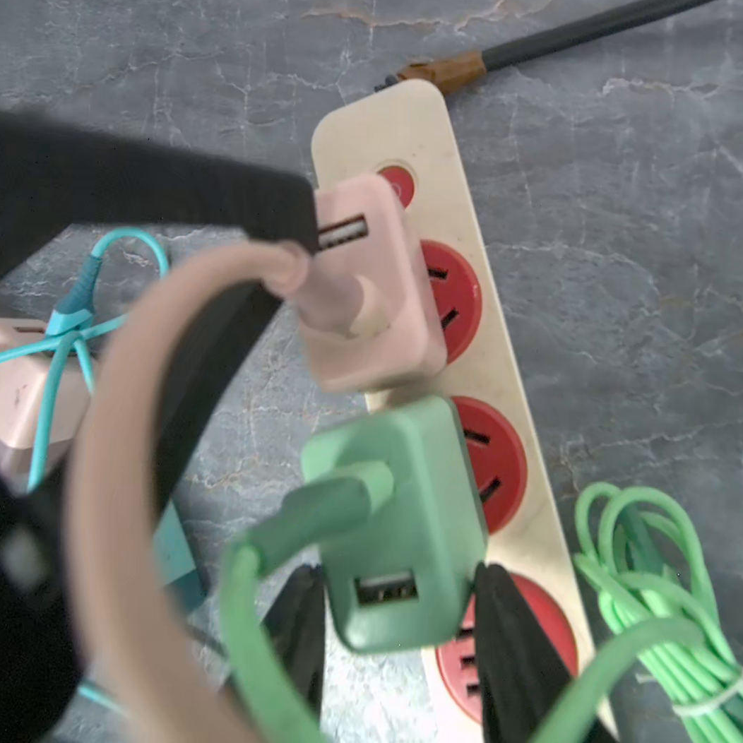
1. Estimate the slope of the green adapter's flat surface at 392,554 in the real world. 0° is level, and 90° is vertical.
1°
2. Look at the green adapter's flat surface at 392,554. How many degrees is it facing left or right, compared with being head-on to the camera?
16° left
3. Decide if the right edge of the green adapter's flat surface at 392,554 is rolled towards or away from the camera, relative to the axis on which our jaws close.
towards the camera
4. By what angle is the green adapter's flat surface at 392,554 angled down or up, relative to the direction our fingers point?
32° up
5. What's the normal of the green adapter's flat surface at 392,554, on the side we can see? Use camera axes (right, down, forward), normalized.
[-0.30, 0.01, -0.96]
